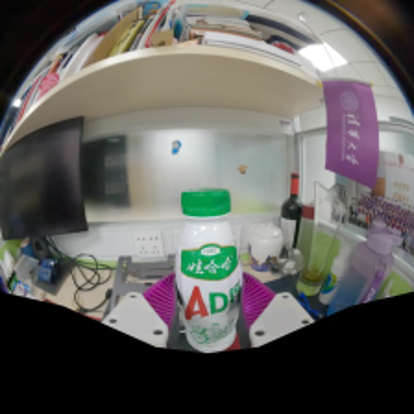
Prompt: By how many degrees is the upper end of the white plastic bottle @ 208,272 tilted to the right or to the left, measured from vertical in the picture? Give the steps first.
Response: Ends: upper 206,189; lower 210,352
Result: Left by 2°.

